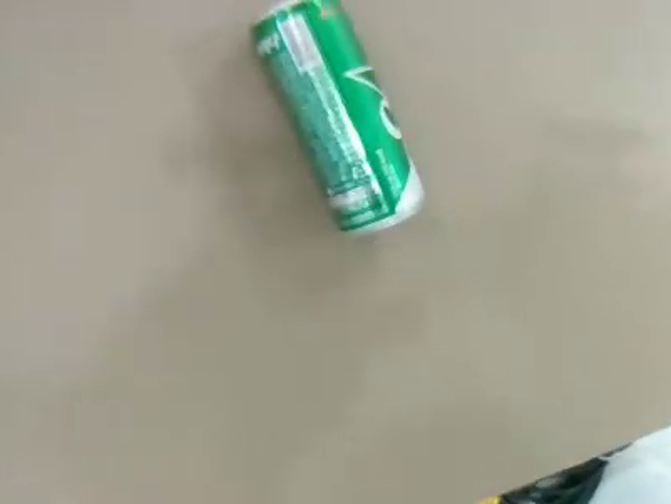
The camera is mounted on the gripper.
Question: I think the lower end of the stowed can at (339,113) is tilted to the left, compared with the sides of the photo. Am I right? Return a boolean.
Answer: False

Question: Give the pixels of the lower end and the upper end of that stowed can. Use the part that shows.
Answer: (387,227) and (289,0)

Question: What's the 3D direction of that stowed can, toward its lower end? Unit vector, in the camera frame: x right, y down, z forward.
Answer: x=0.39, y=0.91, z=0.11

